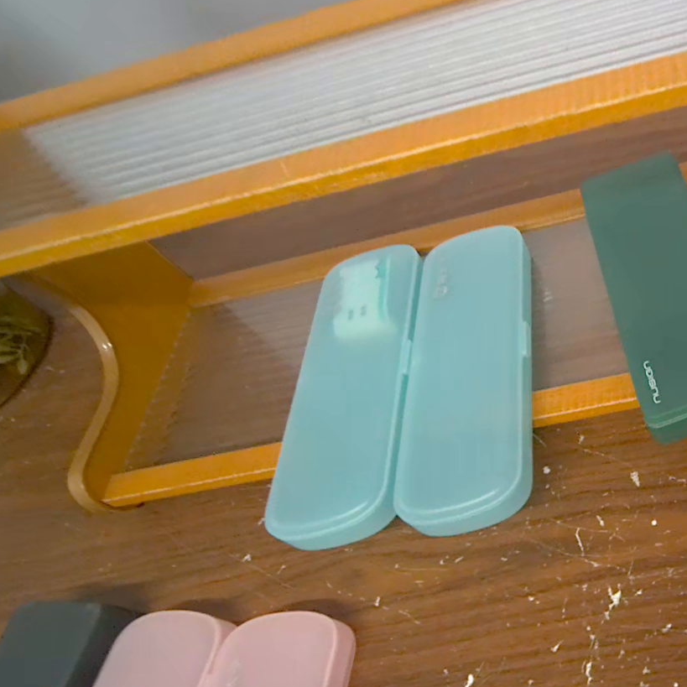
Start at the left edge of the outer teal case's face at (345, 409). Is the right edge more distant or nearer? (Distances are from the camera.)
Nearer
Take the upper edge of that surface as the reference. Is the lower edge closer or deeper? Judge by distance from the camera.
Closer
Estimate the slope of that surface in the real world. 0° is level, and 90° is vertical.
1°
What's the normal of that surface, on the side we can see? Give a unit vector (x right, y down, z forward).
(-0.57, -0.62, -0.54)
